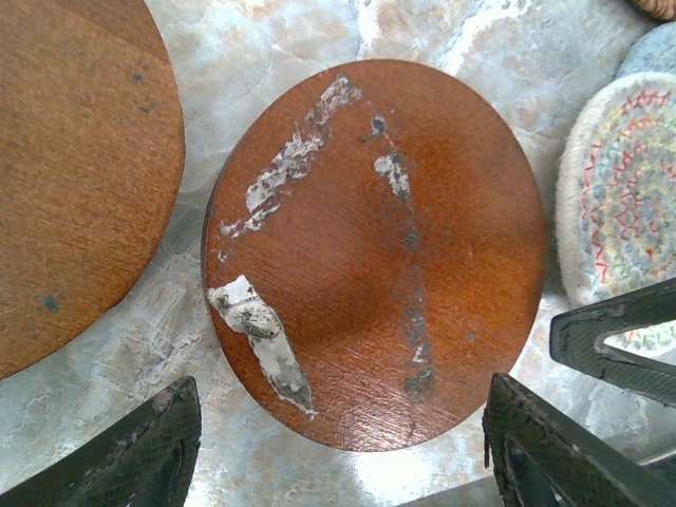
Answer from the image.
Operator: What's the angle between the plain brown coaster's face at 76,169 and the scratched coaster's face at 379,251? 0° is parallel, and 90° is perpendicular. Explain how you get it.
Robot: Normal (right, down, forward): x=0.41, y=0.08, z=-0.91
Other normal: x=0.41, y=0.07, z=-0.91
Result: 1 deg
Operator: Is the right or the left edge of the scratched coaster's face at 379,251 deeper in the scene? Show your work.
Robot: Normal (right, down, forward): x=0.41, y=0.07, z=-0.91
Result: The right edge
